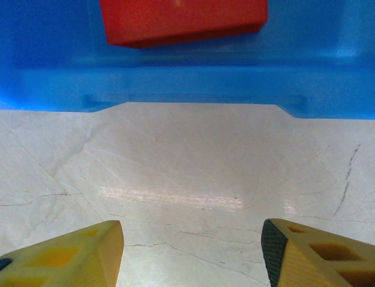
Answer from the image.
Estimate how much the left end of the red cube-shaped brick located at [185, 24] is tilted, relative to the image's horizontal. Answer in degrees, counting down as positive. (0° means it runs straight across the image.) 5
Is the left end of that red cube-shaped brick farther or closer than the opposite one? farther
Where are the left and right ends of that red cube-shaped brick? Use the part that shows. [105, 31] and [267, 17]
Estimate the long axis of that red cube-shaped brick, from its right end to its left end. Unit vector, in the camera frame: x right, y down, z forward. [-0.99, 0.00, 0.17]
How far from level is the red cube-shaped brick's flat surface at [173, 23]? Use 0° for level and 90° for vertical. 2 deg
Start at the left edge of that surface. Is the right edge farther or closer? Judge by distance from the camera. closer
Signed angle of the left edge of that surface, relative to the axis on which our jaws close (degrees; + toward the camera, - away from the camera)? -10
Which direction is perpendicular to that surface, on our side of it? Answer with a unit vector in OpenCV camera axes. [-0.18, 0.36, -0.92]
